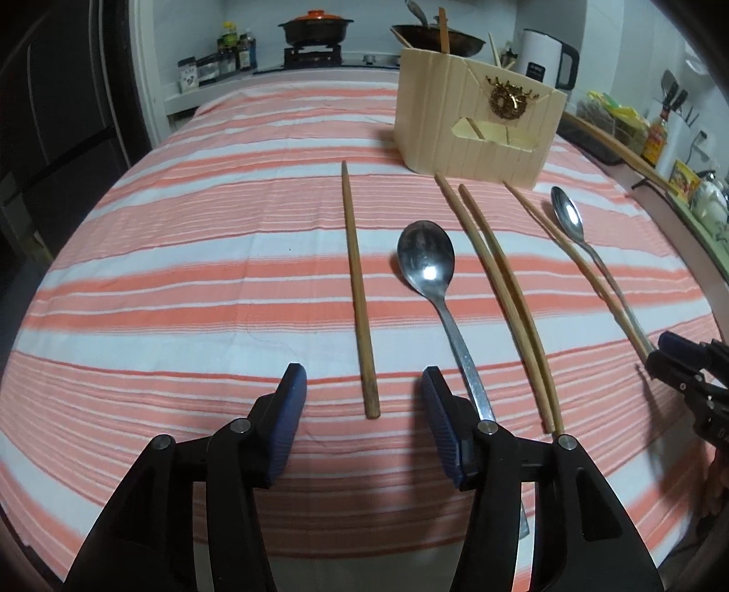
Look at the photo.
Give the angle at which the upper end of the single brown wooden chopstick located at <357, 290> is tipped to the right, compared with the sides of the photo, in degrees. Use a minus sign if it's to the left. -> -7
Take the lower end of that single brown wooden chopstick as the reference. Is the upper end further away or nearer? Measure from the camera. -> further away
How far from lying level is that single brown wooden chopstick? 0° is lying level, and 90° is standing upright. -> 0°
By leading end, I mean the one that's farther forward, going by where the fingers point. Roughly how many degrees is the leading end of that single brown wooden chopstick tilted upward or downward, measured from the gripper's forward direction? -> up by 37°
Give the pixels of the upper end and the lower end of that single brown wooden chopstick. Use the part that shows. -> <343, 161> and <373, 419>
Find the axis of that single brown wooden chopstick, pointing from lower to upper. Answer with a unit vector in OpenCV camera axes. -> [-0.10, -0.78, 0.62]
